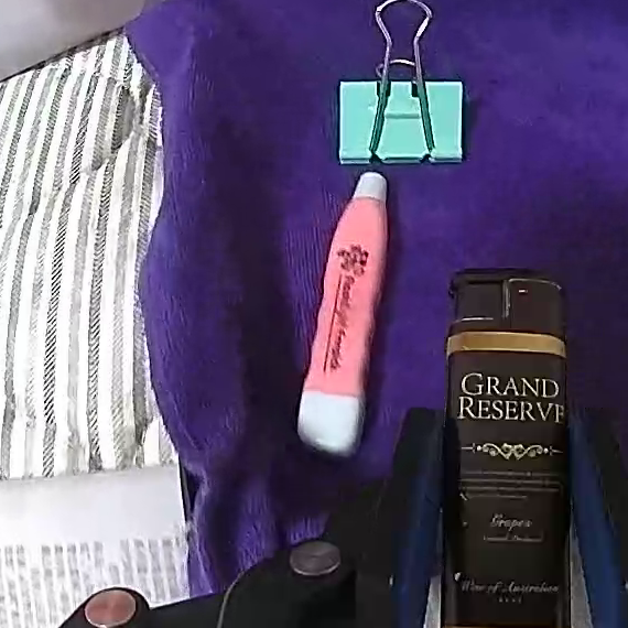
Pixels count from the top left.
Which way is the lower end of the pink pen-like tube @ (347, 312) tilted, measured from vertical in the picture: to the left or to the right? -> to the left
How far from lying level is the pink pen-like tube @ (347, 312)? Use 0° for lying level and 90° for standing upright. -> 1 deg
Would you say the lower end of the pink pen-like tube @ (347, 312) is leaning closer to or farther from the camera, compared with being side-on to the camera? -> closer to the camera
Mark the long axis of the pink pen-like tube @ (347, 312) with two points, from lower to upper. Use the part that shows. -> (323, 452) and (375, 172)
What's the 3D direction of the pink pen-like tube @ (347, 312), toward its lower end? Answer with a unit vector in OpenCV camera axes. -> (-0.19, 0.87, -0.46)
